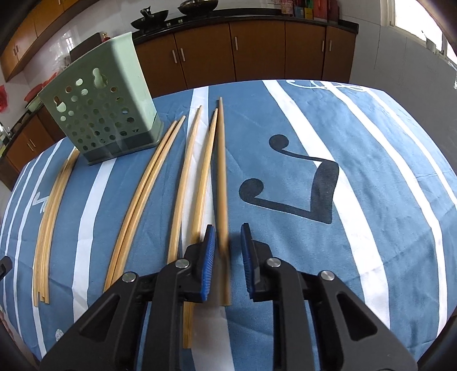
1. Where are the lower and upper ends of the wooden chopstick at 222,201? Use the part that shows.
226,305 and 220,97
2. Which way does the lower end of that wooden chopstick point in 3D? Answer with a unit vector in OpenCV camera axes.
(0.04, 0.81, -0.58)
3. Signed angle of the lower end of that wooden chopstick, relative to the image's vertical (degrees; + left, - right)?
-2
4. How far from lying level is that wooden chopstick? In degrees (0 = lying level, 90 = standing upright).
0 deg
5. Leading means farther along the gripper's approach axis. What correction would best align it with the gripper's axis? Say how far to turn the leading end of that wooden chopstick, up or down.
Turn it down by 40 deg
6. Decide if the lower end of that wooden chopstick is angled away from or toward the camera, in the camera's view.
Toward the camera
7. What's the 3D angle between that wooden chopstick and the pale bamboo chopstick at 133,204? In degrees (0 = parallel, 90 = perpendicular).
11 deg
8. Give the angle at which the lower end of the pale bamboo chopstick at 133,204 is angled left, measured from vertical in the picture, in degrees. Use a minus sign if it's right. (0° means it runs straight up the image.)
22
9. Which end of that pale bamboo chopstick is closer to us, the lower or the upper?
The lower end
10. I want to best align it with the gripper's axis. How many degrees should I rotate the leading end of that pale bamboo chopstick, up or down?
Turn it down by 41 deg
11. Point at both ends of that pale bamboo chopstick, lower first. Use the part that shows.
106,292 and 175,120
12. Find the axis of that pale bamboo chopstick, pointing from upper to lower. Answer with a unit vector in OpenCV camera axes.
(-0.14, 0.82, -0.56)
